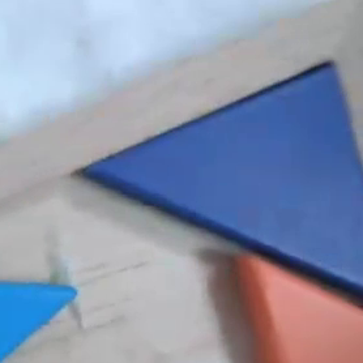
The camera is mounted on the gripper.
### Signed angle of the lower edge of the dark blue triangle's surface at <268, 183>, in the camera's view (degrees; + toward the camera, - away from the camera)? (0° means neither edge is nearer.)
-4

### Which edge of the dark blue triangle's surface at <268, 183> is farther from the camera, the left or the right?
right

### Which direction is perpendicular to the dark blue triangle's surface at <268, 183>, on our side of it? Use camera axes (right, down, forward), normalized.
x=0.32, y=0.06, z=-0.95

